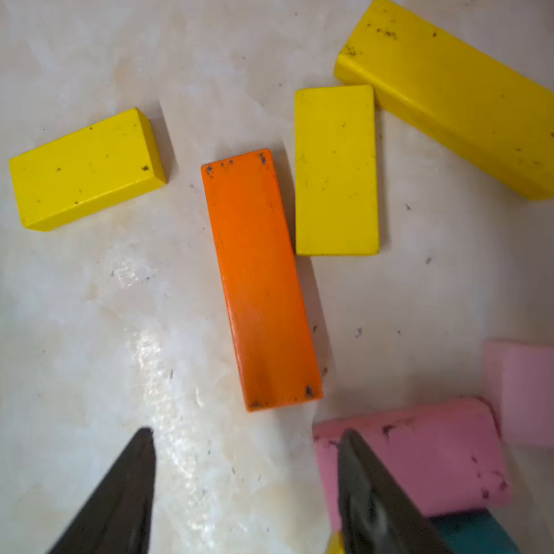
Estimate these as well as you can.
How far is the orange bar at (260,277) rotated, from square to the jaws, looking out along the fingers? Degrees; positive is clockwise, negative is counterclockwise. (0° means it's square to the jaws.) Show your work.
Ends: upper (237,155); lower (283,407)
Axis, lower to upper (right, down, forward): (-0.19, -0.98, 0.04)
Fingers: (-0.08, -0.52, 0.85)
Result: -14
